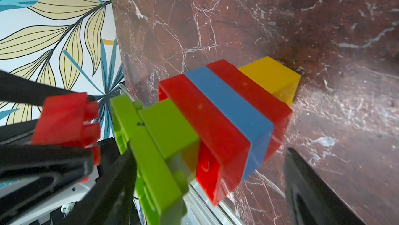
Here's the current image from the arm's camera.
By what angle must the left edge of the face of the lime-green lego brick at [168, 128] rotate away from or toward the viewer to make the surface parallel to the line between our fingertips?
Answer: Turn it away from the viewer by 6 deg.
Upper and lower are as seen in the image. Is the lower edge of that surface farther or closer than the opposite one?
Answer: Closer.
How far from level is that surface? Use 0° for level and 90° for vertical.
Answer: 89 deg.
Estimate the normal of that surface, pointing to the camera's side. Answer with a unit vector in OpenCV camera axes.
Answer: [0.08, -0.69, -0.72]
